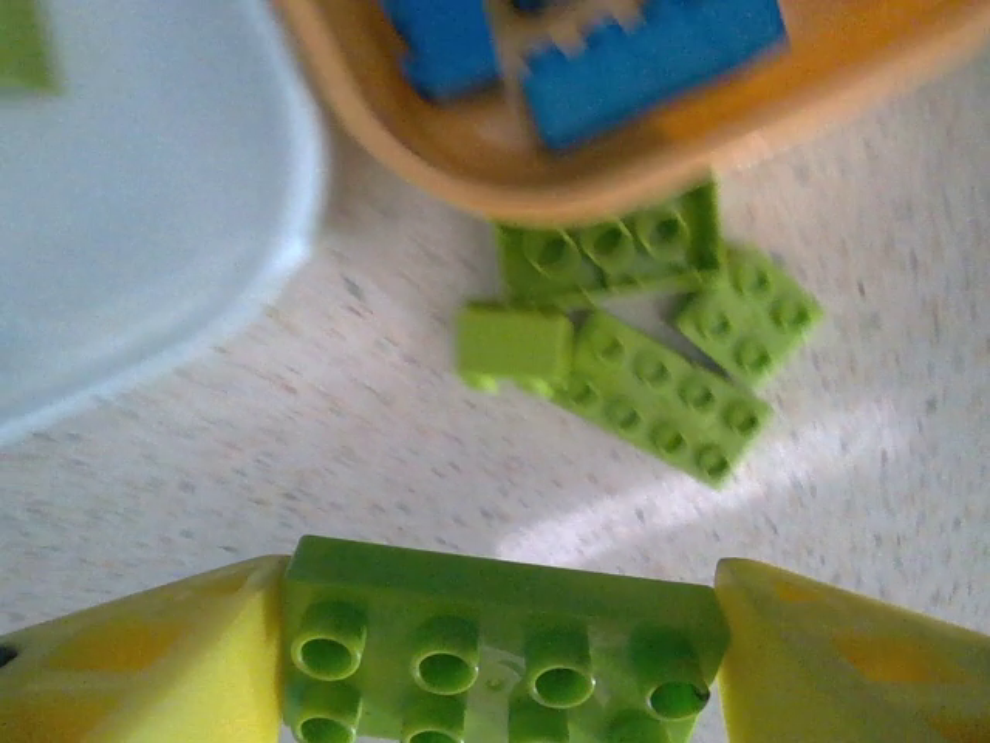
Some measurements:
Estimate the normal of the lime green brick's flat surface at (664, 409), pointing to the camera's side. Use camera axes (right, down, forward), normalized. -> [-0.01, 0.22, -0.98]
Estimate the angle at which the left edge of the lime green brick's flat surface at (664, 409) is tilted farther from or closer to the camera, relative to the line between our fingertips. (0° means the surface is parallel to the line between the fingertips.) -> 0°
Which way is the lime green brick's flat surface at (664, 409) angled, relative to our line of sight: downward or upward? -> Down
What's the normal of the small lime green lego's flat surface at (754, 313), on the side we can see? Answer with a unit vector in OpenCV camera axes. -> [-0.06, 0.21, -0.98]
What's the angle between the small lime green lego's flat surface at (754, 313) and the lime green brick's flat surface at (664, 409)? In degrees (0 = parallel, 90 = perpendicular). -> 2°
